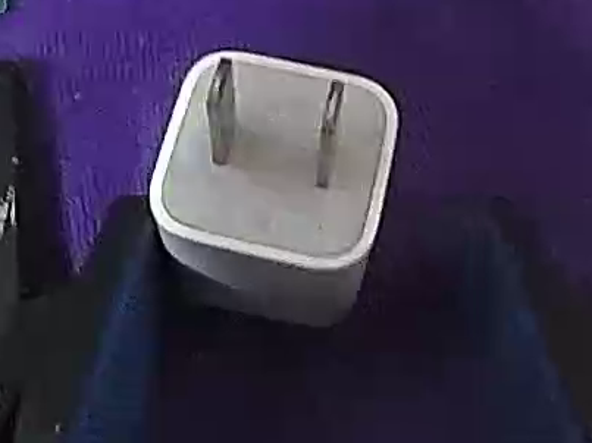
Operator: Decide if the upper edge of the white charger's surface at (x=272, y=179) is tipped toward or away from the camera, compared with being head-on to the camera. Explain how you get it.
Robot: Normal (right, down, forward): [0.03, -0.30, -0.95]
Result: away from the camera
